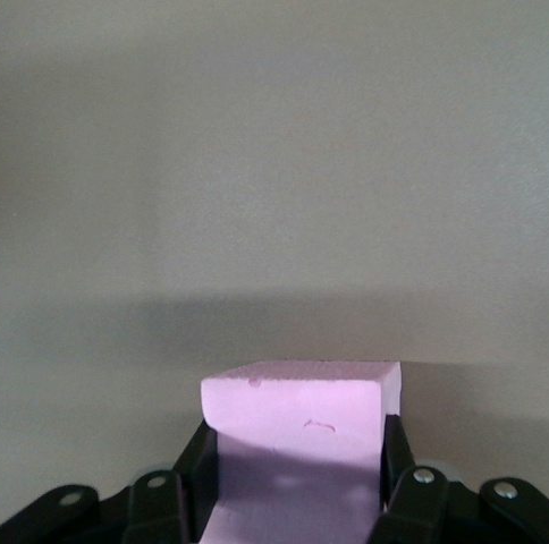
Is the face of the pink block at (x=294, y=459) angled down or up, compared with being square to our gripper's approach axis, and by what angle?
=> 7° up.
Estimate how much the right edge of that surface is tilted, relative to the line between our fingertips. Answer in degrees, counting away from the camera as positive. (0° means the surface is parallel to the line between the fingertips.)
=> -13
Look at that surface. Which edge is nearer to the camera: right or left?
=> Right.
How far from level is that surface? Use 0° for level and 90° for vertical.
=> 3°.
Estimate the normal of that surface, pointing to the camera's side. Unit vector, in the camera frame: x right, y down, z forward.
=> (-0.35, 0.00, -0.94)
